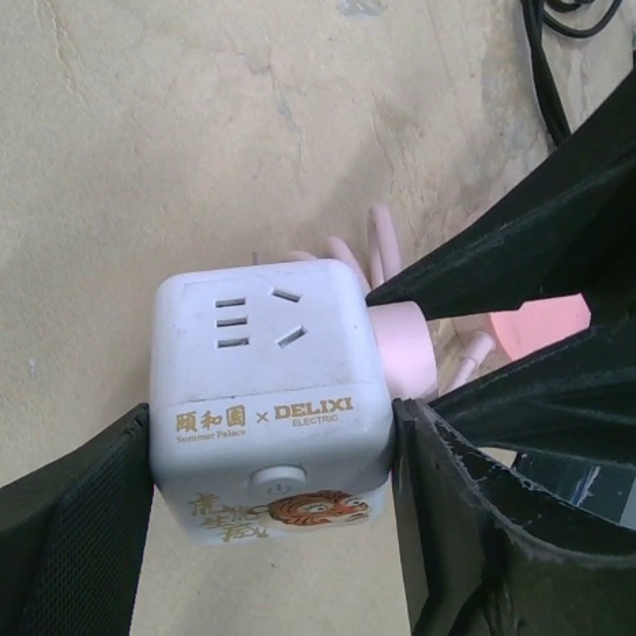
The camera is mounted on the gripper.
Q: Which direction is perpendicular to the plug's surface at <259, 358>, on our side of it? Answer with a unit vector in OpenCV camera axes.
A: [-0.02, -0.61, -0.79]
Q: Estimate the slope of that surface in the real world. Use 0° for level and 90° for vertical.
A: 48°
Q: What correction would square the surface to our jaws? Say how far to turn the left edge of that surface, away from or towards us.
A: Turn it towards us by 2°
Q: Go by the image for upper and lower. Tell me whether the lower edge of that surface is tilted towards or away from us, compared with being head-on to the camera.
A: Towards
